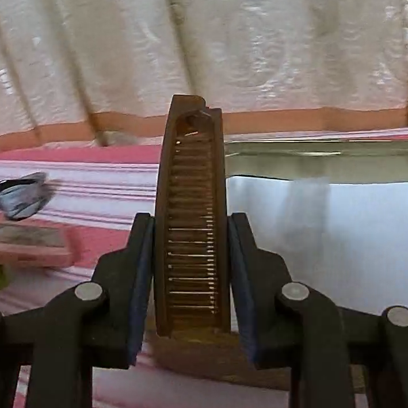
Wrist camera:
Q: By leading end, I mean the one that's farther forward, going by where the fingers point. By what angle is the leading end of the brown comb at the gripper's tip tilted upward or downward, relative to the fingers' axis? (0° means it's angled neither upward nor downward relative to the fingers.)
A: 34 degrees up
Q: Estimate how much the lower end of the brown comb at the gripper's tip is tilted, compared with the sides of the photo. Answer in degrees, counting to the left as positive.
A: 1
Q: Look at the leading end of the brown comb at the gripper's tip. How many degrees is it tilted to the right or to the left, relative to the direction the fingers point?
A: 2 degrees right
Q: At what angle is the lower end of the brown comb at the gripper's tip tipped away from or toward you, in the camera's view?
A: 31 degrees toward
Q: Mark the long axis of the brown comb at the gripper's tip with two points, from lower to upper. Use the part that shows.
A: (189, 343) and (194, 95)
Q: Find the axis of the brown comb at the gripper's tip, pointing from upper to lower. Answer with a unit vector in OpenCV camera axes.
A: (0.00, 0.87, -0.49)
